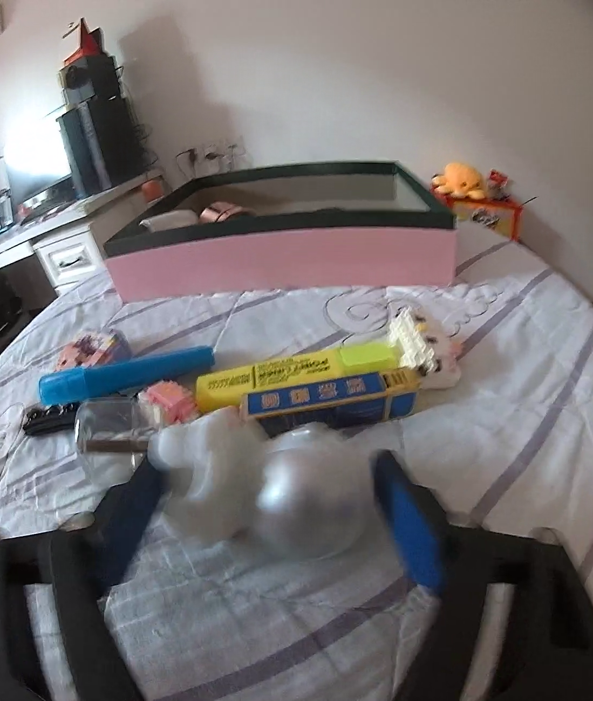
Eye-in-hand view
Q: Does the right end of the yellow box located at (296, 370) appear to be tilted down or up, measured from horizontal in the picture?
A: up
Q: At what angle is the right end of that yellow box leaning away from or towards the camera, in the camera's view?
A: 0 deg
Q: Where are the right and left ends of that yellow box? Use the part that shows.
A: (398, 349) and (194, 392)
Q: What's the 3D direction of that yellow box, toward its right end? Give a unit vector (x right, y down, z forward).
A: x=0.98, y=-0.21, z=0.01
